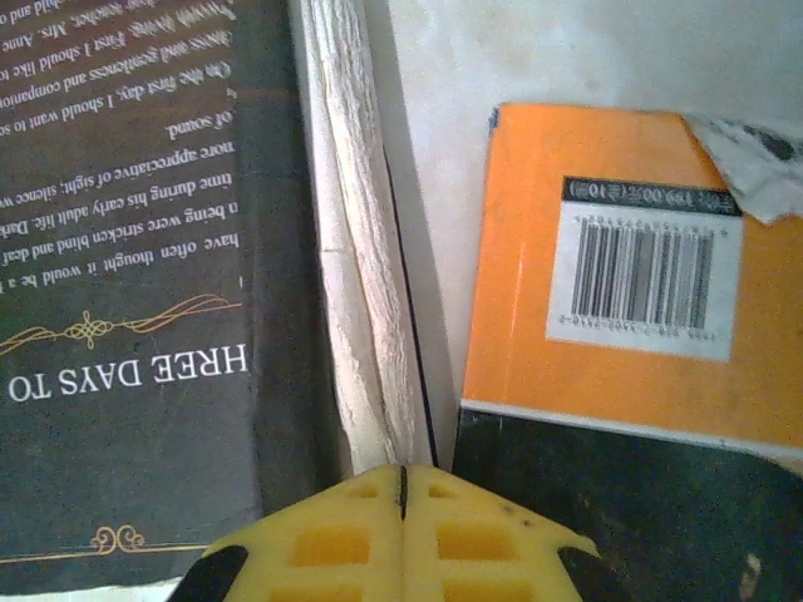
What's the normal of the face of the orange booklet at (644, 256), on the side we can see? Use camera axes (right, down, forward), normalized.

(-0.15, -0.07, -0.99)

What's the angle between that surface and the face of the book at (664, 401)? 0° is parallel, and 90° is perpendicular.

0°.

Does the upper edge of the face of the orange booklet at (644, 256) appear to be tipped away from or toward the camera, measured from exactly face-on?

Away.

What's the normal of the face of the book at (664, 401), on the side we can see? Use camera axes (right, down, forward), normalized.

(-0.15, -0.07, -0.99)

